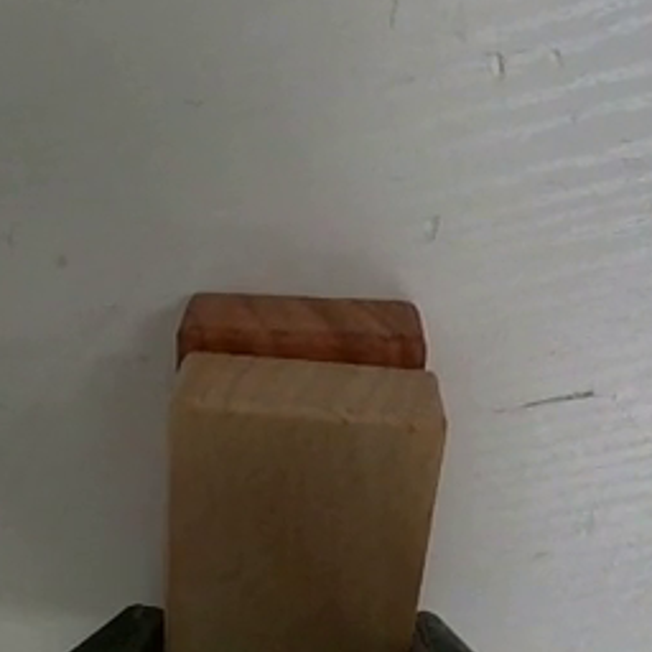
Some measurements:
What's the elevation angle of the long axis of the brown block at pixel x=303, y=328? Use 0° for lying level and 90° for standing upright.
0°

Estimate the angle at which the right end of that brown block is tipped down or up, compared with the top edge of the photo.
3° down

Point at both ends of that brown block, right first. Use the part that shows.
x=426, y=334 and x=179, y=322

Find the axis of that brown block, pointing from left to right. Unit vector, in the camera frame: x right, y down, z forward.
(1.00, 0.05, 0.01)

